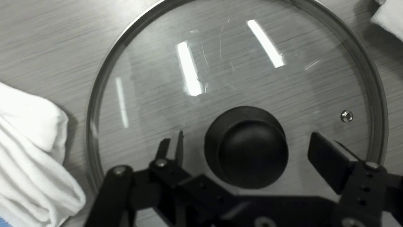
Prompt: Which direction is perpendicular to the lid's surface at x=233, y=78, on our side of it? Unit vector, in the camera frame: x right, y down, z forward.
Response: (0.02, 0.13, -0.99)

